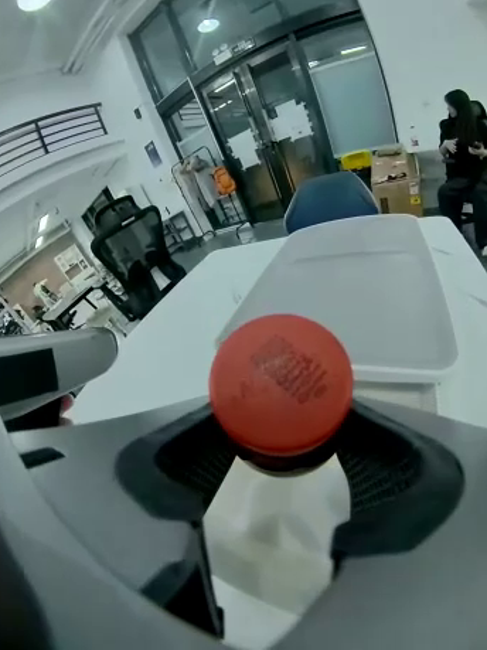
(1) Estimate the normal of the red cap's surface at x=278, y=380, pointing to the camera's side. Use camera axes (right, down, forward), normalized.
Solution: (-0.24, 0.06, -0.97)
